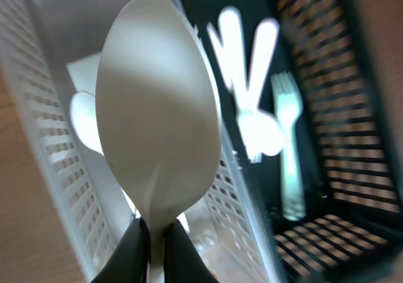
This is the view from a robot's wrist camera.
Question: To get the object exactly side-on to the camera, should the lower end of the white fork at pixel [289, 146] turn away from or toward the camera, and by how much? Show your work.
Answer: Ends: lower [292, 220]; upper [286, 72]
Axis, upper to lower (right, down, forward): [0.06, 1.00, 0.07]
Result: Turn it 6° toward the camera.

